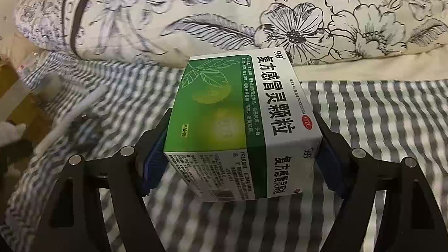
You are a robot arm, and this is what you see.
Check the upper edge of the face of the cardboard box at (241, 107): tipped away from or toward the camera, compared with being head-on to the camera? Away from the camera
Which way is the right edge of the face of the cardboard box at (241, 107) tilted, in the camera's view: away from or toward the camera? Toward the camera
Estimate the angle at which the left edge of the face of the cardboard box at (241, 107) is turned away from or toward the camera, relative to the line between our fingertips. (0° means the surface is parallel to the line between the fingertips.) 6 degrees away from the camera
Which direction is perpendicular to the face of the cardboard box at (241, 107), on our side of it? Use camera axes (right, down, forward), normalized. x=-0.17, y=-0.61, z=-0.77
